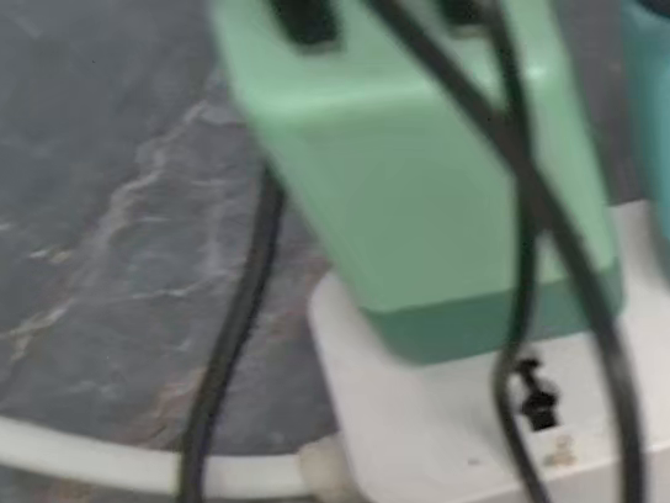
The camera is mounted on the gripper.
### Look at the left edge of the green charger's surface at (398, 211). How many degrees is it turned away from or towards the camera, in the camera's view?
Towards the camera by 3°.

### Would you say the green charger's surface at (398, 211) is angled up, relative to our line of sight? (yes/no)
No.

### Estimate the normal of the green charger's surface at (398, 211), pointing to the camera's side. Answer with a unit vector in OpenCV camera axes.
x=0.01, y=0.67, z=-0.75

